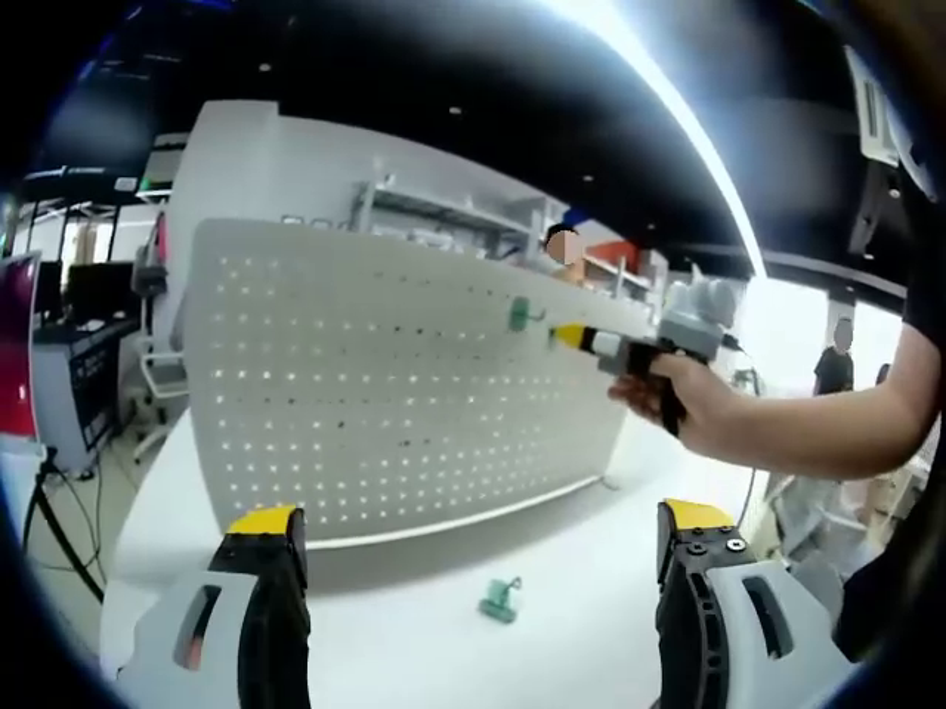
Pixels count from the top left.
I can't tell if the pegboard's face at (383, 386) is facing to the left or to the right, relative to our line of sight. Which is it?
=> Right
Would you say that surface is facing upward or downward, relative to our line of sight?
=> Down
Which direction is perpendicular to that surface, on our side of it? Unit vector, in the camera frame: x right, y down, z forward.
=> [0.51, 0.23, -0.83]
